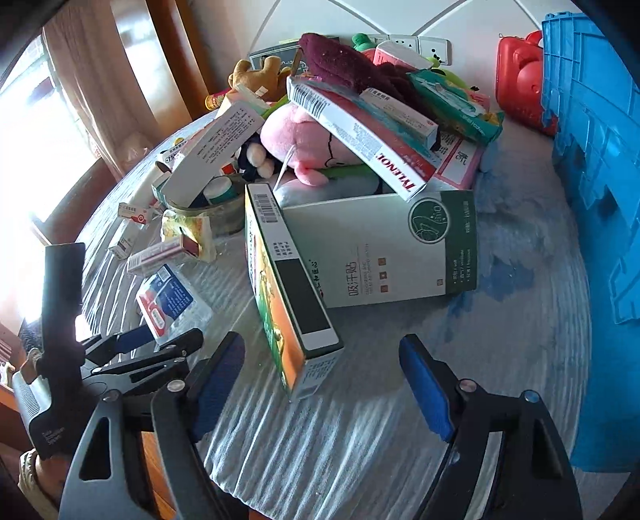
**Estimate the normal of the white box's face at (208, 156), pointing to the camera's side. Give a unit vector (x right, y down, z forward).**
[0.23, 0.51, -0.83]

